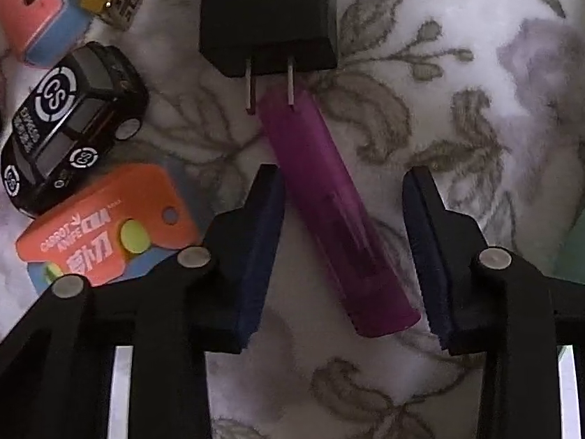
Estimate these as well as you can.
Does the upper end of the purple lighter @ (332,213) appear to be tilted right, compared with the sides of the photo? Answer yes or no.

No

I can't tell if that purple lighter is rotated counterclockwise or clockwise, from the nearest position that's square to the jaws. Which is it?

Counterclockwise

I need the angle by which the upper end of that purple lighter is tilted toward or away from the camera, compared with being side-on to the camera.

Away from the camera by 1°

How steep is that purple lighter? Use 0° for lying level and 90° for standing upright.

0°

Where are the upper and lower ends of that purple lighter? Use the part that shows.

(275,88) and (394,335)

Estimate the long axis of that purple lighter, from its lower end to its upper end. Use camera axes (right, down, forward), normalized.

(-0.41, -0.91, 0.04)

